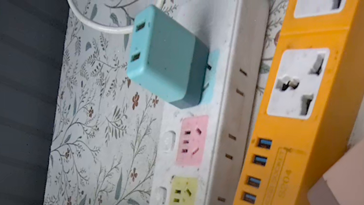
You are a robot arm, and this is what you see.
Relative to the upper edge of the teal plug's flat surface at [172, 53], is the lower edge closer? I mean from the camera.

Yep.

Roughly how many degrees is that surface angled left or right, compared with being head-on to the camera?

Right by 36°.

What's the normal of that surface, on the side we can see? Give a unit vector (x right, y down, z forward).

(0.58, -0.18, -0.80)

